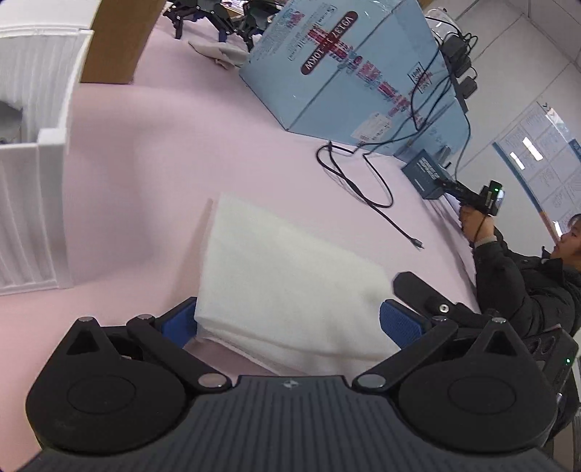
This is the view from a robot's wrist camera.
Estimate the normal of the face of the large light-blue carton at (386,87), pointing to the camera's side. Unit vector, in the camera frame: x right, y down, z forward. (0.52, 0.81, -0.26)
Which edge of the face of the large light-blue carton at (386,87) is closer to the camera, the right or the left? left
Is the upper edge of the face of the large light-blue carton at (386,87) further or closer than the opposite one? closer
